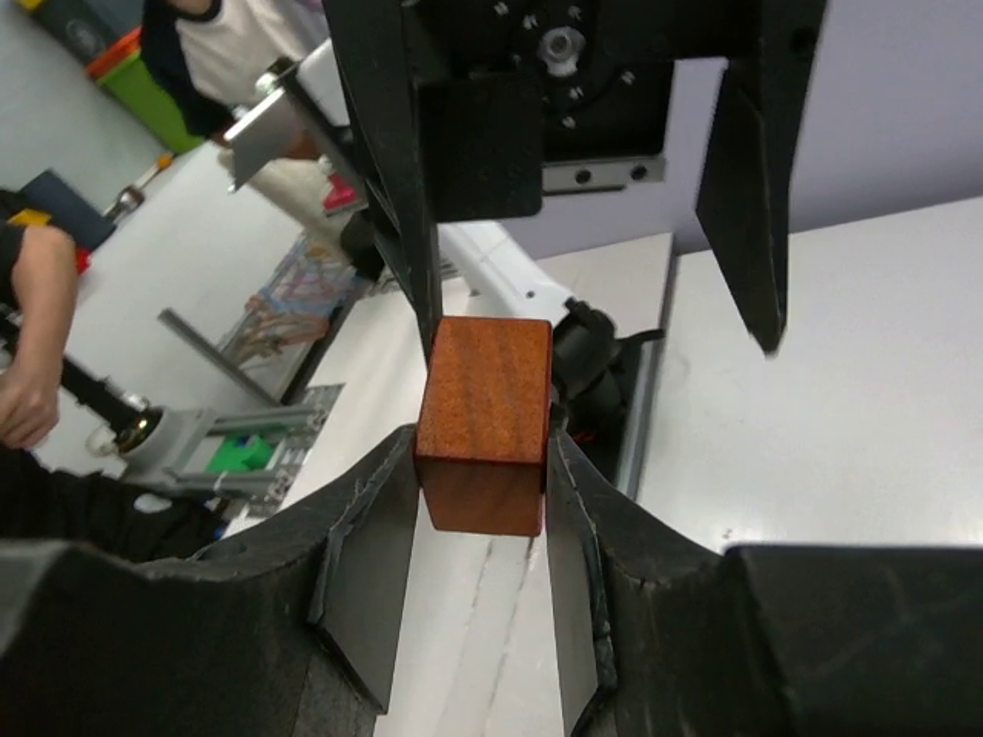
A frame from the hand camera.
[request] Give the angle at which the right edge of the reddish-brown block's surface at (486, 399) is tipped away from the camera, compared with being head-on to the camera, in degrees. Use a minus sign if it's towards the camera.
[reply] -3
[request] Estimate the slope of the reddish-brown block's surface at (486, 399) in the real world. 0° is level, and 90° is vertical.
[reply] 27°
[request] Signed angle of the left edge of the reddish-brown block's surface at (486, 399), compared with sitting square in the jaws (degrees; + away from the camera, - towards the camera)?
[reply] 0
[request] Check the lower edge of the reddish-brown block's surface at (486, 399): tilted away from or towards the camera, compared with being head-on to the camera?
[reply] towards the camera
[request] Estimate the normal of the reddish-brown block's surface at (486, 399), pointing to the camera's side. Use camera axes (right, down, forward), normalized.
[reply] (-0.03, -0.60, -0.80)
